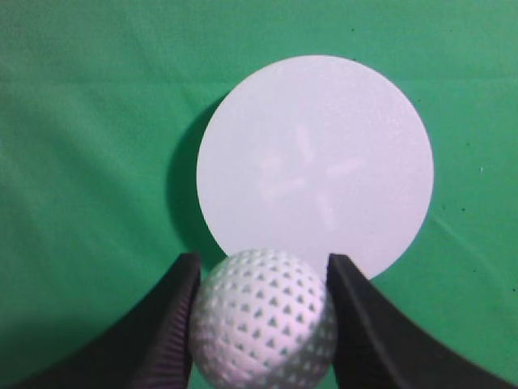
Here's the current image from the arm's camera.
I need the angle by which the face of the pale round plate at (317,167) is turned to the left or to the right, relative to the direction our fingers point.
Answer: 2° left
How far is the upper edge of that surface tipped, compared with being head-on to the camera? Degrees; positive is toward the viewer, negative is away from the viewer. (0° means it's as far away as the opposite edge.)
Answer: 2
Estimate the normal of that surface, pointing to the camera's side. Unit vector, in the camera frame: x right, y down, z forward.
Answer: x=-0.03, y=0.10, z=-0.99
